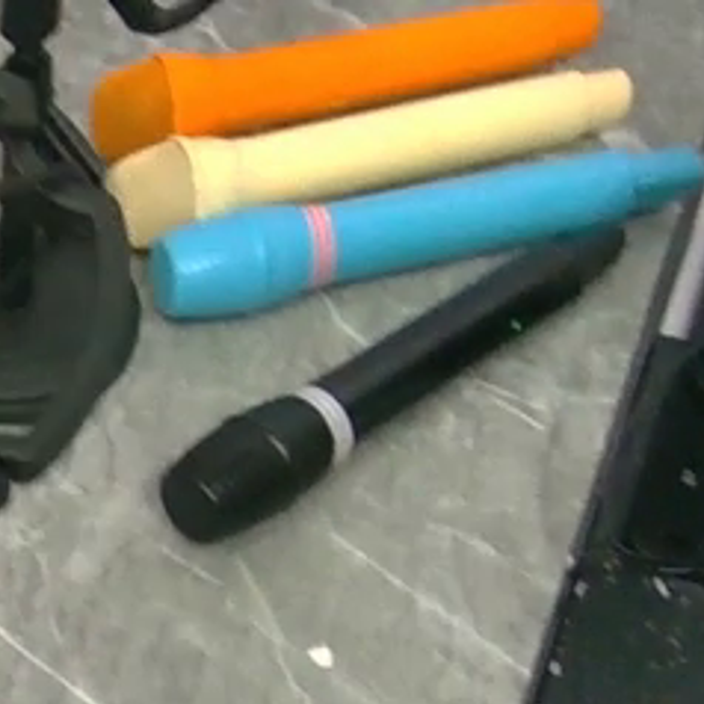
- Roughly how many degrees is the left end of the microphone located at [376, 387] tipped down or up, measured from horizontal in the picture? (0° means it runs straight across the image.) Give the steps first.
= Ends: left [171, 521]; right [621, 227]
Result: 33° down
